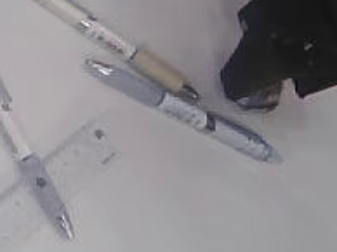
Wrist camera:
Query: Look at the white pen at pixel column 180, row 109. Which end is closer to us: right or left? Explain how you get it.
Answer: Ends: right column 280, row 158; left column 85, row 63
Axis, left to right (right, down, forward): (0.83, 0.42, 0.37)
Result: left
